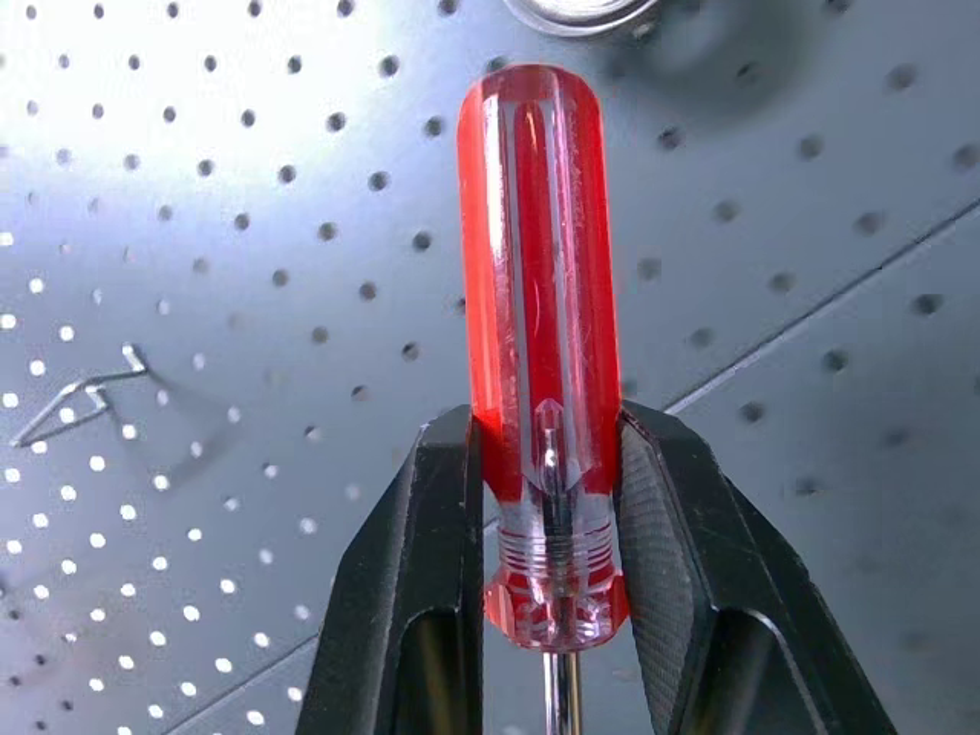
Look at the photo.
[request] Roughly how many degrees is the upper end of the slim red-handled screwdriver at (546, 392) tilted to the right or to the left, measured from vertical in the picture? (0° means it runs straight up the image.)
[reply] 4° to the left
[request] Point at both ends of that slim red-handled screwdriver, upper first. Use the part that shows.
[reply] (521, 66) and (571, 734)
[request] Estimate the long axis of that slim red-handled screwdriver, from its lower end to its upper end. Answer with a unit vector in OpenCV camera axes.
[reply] [-0.08, -1.00, -0.03]
